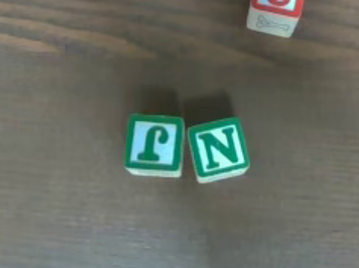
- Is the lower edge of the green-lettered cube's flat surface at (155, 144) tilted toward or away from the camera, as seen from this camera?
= toward the camera
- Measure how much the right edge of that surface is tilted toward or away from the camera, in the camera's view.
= 5 degrees toward the camera
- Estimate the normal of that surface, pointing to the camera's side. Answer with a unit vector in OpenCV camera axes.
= (-0.05, -0.20, -0.98)
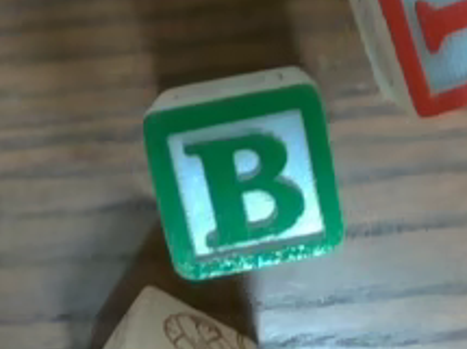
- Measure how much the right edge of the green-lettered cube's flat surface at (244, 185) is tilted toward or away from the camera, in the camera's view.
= 1 degree toward the camera
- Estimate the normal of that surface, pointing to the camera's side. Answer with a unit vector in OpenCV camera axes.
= (-0.02, 0.25, -0.97)
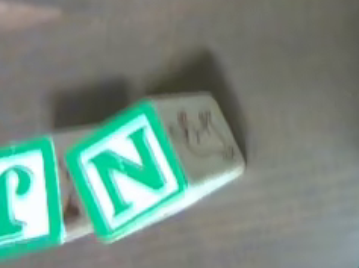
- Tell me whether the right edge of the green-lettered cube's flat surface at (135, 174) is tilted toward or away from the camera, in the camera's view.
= toward the camera
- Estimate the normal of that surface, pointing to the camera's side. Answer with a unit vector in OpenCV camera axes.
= (-0.56, 0.10, -0.82)
